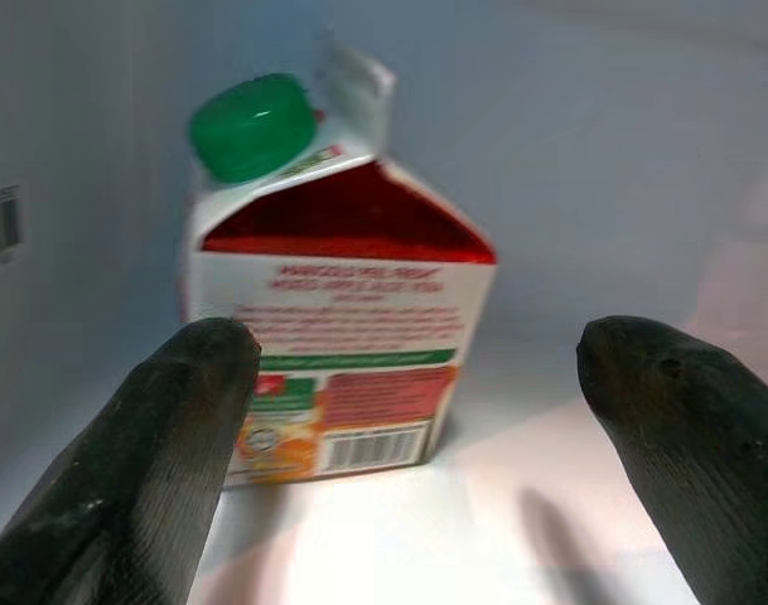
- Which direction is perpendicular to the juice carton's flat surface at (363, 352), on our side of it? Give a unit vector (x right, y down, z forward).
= (0.27, 0.55, -0.79)
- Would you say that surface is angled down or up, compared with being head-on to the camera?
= down
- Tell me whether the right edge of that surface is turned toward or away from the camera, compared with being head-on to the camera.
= away
